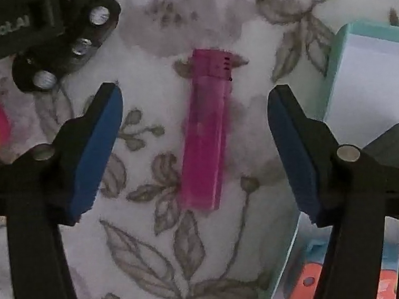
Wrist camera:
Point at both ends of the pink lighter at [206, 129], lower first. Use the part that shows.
[195, 209] and [215, 49]
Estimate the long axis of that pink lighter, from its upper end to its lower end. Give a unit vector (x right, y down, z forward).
[-0.12, 0.99, 0.10]
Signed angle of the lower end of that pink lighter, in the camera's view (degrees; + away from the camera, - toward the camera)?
2
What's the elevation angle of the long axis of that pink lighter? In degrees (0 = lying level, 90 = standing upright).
2 degrees
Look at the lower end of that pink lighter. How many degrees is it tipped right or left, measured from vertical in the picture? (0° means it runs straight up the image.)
left by 7 degrees
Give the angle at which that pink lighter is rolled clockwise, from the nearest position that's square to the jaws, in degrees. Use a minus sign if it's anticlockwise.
8
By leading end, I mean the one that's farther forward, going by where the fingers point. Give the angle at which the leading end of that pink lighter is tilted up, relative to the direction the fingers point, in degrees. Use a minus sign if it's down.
56
